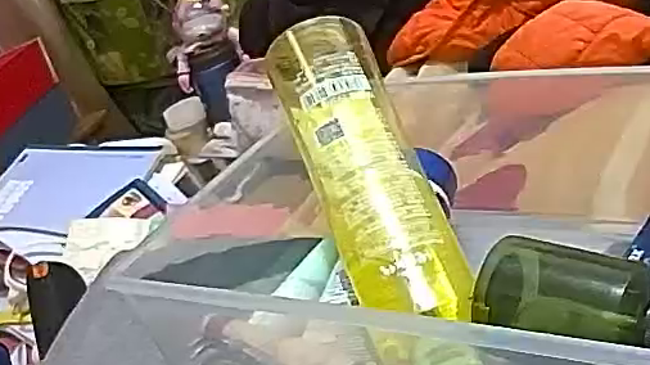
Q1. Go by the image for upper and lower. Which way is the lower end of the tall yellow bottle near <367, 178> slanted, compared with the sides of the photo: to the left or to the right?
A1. right

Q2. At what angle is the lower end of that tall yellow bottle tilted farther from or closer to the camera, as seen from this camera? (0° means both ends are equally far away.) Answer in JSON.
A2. {"direction": "closer", "degrees": 43}

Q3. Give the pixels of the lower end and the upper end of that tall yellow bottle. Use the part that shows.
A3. <432, 335> and <306, 21>

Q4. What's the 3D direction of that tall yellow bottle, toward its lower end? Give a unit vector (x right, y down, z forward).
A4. [0.25, 0.70, -0.67]

